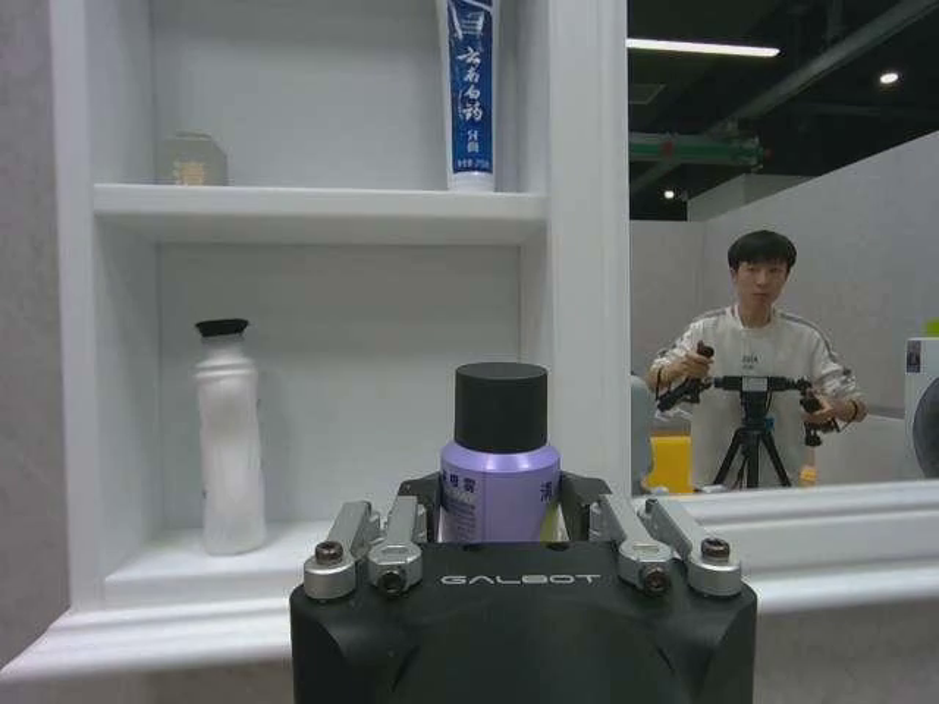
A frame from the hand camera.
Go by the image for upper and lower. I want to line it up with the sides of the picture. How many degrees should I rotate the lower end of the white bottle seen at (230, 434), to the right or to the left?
turn it 3° left
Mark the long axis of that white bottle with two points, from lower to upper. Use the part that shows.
(237, 553) and (223, 319)
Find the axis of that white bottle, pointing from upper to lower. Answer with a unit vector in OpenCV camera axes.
[0.05, 1.00, 0.01]
